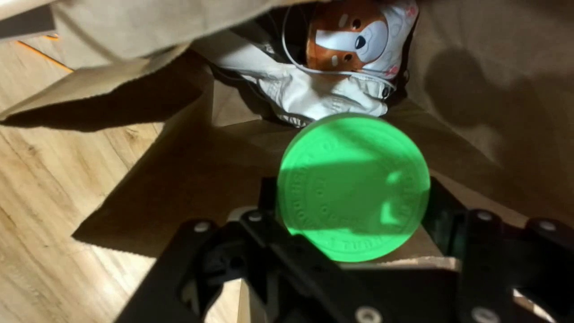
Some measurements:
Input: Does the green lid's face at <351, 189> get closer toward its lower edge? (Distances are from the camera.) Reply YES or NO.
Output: NO
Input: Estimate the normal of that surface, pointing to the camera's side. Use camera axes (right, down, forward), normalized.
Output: [0.01, 0.27, -0.96]
